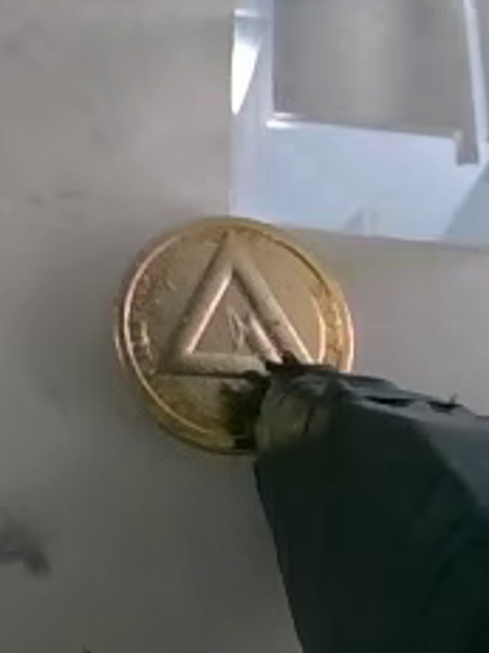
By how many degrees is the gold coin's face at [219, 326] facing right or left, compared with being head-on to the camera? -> right by 14°
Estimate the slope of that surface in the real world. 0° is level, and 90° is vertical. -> 2°
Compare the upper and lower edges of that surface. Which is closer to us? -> lower
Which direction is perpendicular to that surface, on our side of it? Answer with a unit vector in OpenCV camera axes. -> x=0.24, y=-0.42, z=-0.88
